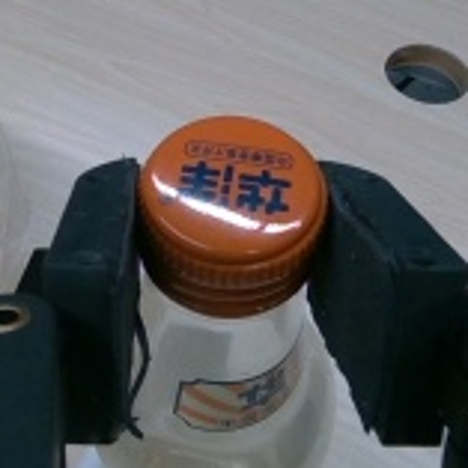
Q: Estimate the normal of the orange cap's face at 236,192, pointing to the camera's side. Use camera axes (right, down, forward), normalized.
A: (0.07, -0.62, -0.78)
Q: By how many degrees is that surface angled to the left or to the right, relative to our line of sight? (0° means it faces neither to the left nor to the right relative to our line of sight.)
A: 6 deg right
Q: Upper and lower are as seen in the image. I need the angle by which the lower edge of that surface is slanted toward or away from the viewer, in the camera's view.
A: 42 deg toward
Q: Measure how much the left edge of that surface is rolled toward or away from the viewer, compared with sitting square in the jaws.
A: 1 deg away
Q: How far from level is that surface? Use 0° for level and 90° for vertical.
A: 8 deg
